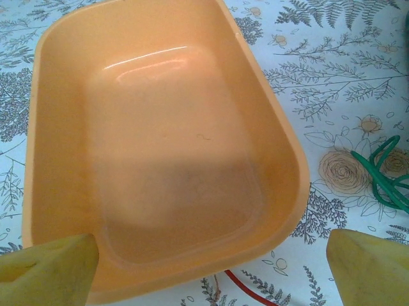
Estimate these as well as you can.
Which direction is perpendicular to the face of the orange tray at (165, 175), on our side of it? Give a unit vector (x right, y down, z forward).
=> x=-0.09, y=-0.43, z=-0.90
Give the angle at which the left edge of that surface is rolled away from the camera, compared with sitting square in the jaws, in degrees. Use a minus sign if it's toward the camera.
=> 4
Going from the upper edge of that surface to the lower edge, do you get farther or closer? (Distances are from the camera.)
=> closer
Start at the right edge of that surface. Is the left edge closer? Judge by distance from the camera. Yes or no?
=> no
